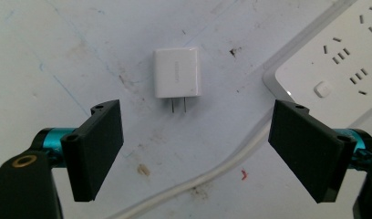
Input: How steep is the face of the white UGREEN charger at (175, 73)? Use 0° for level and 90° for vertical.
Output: 1 deg
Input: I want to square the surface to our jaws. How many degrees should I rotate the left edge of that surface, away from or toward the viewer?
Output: Turn it 3 deg toward the viewer
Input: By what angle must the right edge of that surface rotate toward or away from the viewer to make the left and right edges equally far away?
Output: Turn it 4 deg away from the viewer
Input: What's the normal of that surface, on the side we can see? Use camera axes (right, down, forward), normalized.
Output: [-0.02, 0.01, -1.00]
